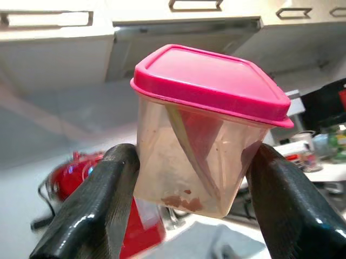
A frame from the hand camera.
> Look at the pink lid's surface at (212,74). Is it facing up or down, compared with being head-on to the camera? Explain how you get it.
Normal (right, down, forward): [0.18, -0.86, -0.48]
Result: up
